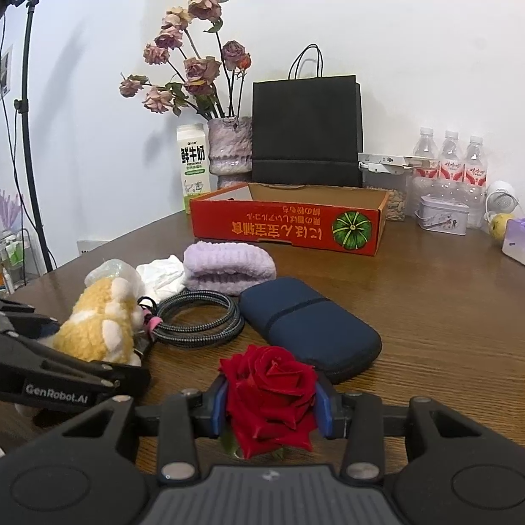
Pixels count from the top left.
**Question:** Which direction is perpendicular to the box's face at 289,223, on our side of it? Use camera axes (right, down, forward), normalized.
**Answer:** [-0.42, 0.39, -0.82]

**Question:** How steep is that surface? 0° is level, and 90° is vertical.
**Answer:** 88°

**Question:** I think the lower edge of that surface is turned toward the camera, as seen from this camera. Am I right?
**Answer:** no

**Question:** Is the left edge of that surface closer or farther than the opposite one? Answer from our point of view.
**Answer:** farther

